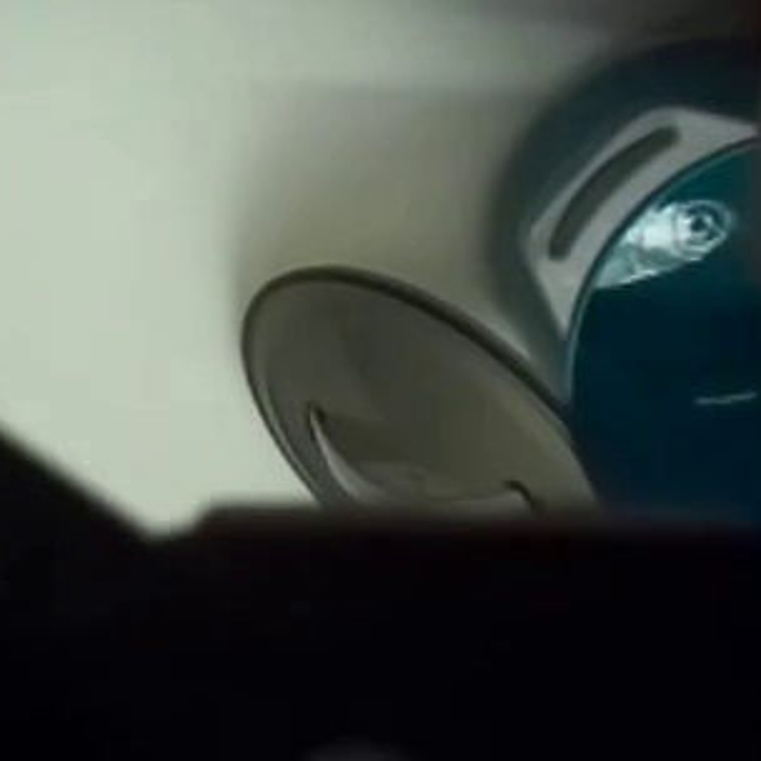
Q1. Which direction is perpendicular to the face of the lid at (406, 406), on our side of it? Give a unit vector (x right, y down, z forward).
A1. [-0.63, -0.15, -0.76]

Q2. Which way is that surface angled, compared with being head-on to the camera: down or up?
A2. up

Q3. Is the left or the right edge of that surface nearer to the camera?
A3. right

